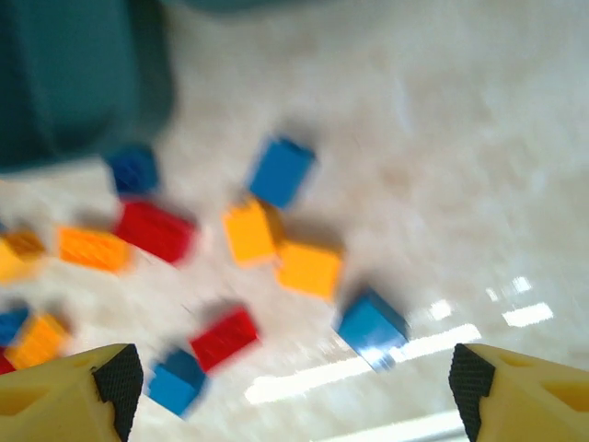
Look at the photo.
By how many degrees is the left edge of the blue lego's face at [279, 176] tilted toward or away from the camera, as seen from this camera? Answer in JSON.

{"direction": "away", "degrees": 18}

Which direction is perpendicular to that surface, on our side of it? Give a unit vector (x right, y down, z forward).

(-0.27, 0.09, -0.96)

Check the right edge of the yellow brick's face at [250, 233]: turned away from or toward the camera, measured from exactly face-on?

Toward

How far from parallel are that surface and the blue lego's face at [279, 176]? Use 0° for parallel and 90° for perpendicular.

3°

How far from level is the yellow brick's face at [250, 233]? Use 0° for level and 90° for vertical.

2°

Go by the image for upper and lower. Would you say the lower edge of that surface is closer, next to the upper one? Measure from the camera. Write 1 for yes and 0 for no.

0

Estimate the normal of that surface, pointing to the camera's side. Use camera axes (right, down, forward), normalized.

(-0.29, 0.13, -0.95)

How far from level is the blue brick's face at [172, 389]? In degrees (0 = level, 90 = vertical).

1°

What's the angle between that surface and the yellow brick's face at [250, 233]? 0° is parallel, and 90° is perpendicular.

3°

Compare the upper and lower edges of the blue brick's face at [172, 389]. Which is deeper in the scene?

The lower edge

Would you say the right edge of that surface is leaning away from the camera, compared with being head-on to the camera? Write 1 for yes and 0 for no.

0

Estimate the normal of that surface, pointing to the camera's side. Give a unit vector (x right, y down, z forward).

(-0.27, 0.09, -0.96)

